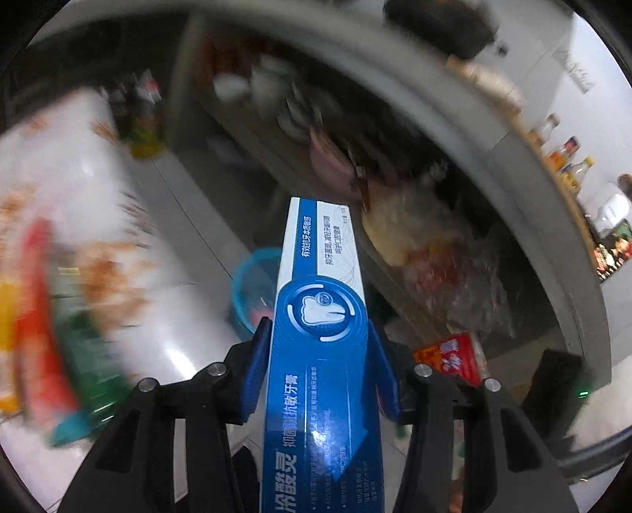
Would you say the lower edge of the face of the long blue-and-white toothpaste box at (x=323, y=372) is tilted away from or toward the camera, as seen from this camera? toward the camera
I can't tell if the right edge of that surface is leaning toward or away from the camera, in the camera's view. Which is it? away from the camera
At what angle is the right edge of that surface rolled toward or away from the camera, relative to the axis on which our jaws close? 7 deg away from the camera
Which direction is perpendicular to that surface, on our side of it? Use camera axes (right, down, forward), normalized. [0.13, -0.72, -0.68]
